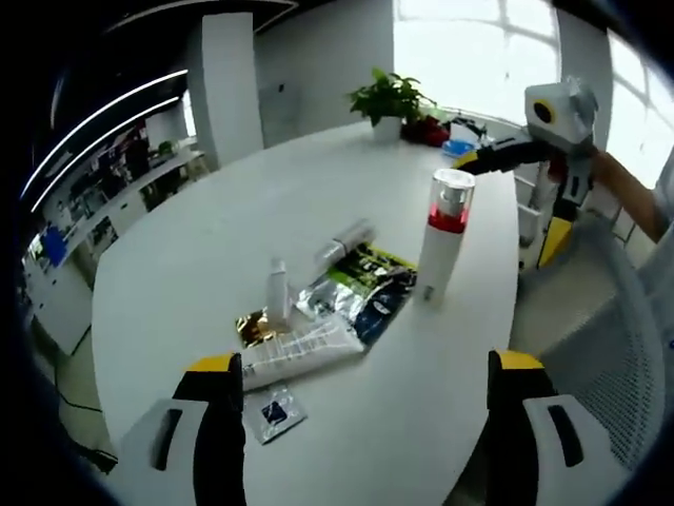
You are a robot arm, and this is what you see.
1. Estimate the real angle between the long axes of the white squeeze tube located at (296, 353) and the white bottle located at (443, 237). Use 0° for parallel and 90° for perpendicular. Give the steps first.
Ends: right (355, 327); left (236, 374)
Axis, left to right (right, down, forward): x=0.90, y=-0.30, z=0.32
Other ends: upper (456, 170); lower (425, 303)
Other axis, lower to upper: x=-0.07, y=-0.79, z=-0.60
Result: 89 degrees
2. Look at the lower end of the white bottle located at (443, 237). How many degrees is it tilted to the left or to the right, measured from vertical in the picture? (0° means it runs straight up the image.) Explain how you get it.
Ends: lower (425, 303); upper (456, 170)
Result: 13 degrees left
